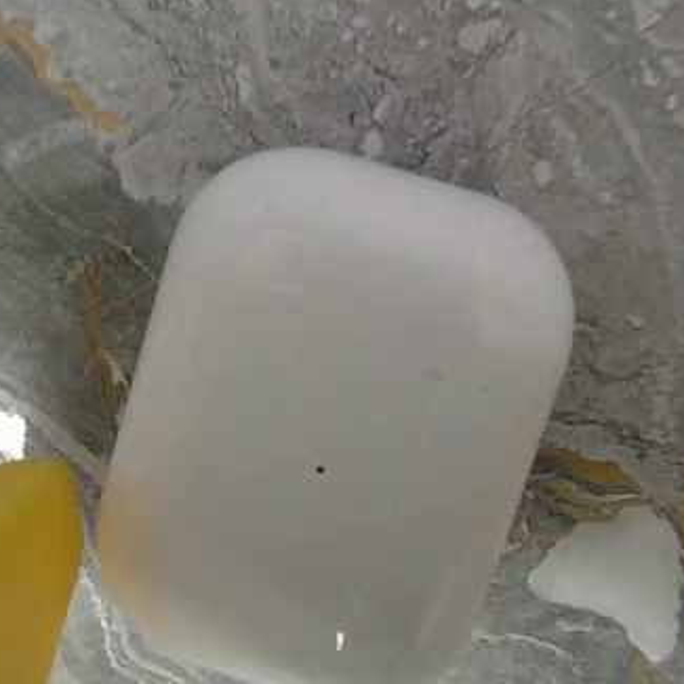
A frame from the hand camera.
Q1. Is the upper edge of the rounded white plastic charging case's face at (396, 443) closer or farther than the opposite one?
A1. Closer.

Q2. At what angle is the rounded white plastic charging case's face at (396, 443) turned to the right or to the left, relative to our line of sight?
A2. 0 degrees.

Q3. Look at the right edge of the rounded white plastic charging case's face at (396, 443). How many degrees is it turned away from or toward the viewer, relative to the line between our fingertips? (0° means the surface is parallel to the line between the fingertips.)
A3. Toward the viewer by 1 degree.

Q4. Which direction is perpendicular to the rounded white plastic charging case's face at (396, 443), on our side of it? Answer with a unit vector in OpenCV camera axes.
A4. [-0.06, 0.28, -0.96]

